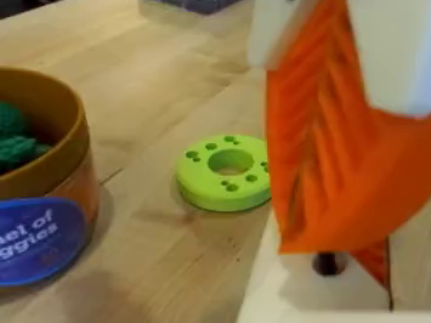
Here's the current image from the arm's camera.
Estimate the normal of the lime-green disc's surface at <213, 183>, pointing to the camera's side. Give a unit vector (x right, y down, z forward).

[-0.08, -0.78, -0.62]

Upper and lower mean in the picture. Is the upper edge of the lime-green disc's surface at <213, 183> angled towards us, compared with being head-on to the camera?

No.

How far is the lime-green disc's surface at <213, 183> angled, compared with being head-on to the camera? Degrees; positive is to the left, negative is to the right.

8

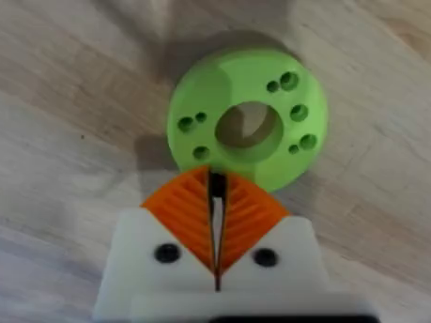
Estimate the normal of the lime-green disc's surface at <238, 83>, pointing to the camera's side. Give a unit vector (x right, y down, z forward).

[0.10, 0.47, -0.88]

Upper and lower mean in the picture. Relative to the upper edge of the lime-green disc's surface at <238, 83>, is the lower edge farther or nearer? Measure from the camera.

Farther.

